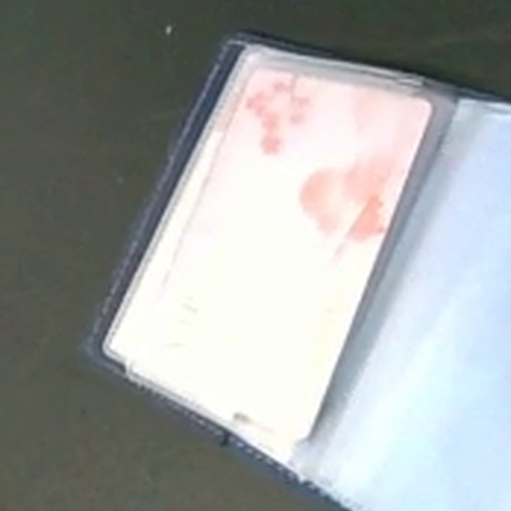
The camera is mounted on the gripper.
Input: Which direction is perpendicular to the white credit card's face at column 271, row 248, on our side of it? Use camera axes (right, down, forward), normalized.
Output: x=-0.56, y=-0.29, z=-0.78
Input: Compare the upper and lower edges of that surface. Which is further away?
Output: The upper edge
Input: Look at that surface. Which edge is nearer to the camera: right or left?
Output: The right edge
